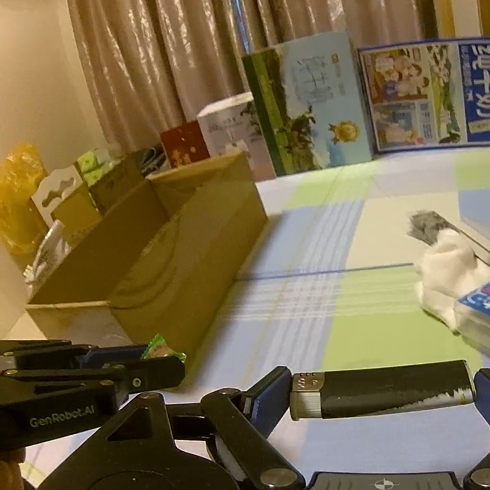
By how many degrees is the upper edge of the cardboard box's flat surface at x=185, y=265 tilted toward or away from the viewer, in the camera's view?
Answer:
away by 6 deg
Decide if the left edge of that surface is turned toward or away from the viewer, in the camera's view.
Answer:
toward
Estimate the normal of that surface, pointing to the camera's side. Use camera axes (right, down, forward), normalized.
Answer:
(0.86, -0.08, -0.50)
